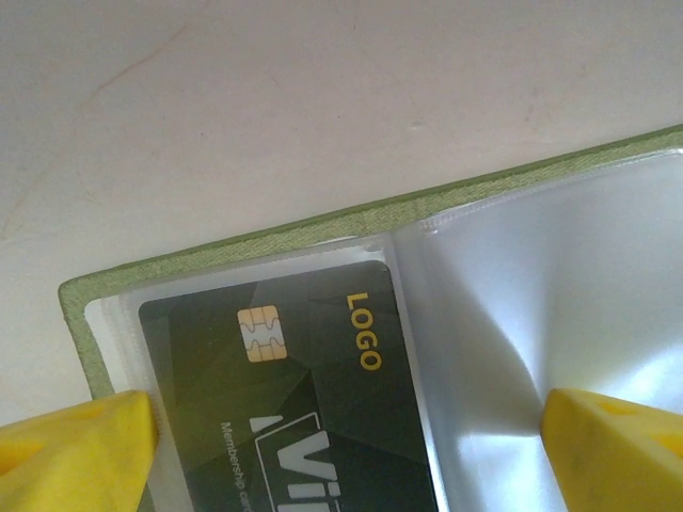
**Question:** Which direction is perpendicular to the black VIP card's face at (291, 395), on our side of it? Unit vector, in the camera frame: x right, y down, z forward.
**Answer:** [-0.06, 0.11, -0.99]

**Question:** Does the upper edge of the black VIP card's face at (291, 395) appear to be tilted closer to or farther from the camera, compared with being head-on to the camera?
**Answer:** Closer to the camera.

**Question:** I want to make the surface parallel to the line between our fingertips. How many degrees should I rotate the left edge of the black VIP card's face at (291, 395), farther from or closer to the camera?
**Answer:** Turn it 3 deg closer to the camera.

